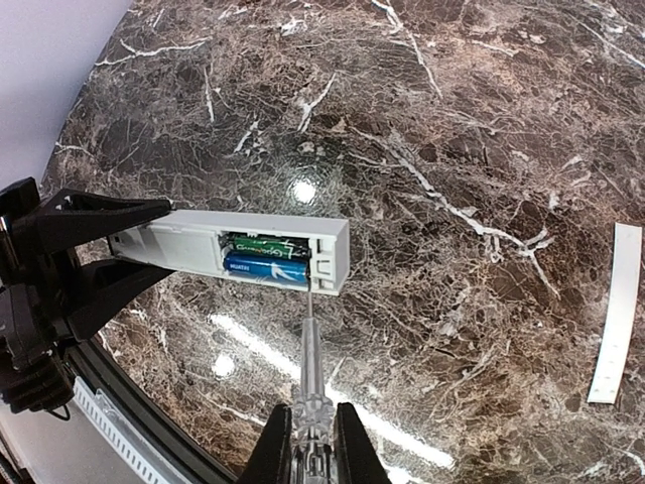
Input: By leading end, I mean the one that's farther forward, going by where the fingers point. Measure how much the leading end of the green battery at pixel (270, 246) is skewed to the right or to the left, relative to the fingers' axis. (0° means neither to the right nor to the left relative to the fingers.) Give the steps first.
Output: Ends: left (231, 242); right (309, 250)
Axis, right to left (right, down, forward): x=-0.94, y=-0.08, z=0.33
Fingers: x=-0.02, y=-0.43, z=0.90
Result: 69° to the left.
